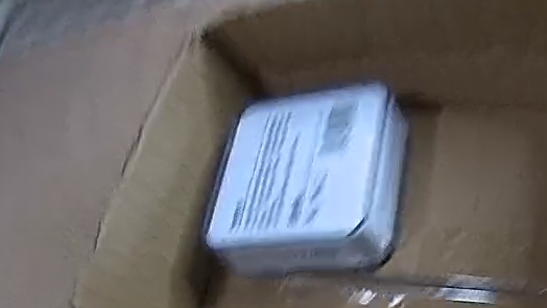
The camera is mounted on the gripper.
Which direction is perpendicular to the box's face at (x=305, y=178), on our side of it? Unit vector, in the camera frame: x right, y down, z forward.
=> x=-0.48, y=-0.56, z=-0.68
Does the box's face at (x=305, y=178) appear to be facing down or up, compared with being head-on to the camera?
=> up
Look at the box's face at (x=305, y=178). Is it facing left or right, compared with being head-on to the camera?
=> left
